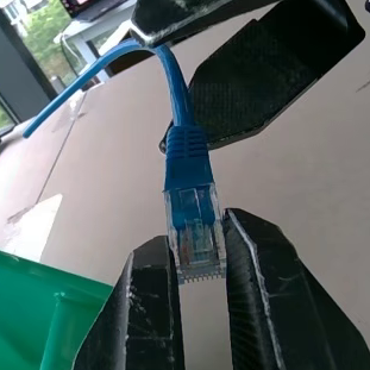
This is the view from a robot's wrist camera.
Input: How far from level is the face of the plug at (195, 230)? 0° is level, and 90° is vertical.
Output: 29°
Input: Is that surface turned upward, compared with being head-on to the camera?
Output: yes
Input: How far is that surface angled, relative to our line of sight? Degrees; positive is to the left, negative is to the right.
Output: 3
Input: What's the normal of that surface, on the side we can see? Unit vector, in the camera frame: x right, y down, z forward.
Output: (-0.07, -0.61, -0.79)
